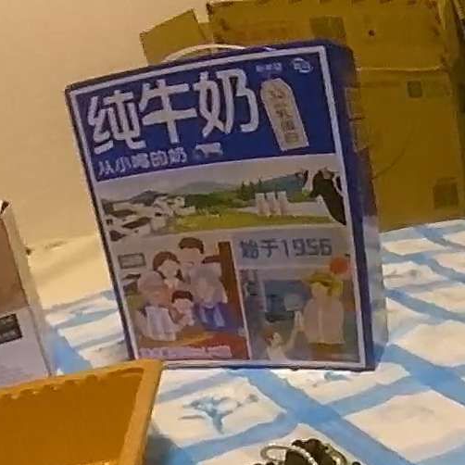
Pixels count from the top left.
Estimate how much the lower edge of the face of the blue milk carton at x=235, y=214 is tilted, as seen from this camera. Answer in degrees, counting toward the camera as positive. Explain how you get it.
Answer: Normal (right, down, forward): (-0.32, 0.20, -0.93)
Result: -11
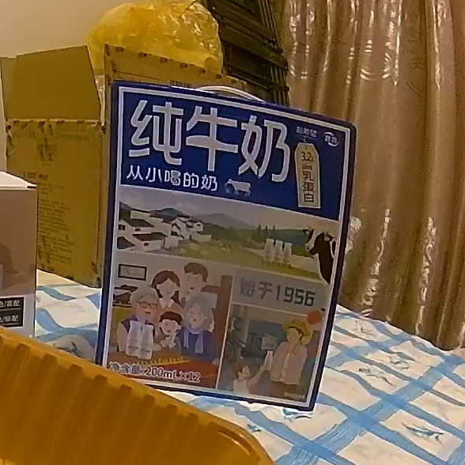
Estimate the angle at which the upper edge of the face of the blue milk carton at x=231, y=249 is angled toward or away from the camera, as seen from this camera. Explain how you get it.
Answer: Normal (right, down, forward): (0.21, 0.10, -0.97)
Result: toward by 8 degrees
